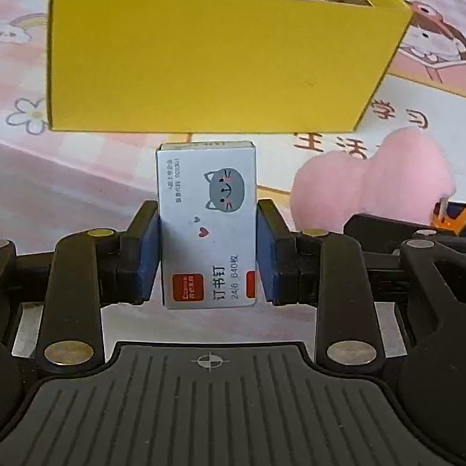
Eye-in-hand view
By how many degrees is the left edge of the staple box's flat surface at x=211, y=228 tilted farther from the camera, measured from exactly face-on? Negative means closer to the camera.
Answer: -3
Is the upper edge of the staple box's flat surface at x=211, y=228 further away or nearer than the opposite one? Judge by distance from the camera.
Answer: nearer
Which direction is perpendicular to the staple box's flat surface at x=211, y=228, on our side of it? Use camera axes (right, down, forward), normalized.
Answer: (0.09, 0.19, -0.98)
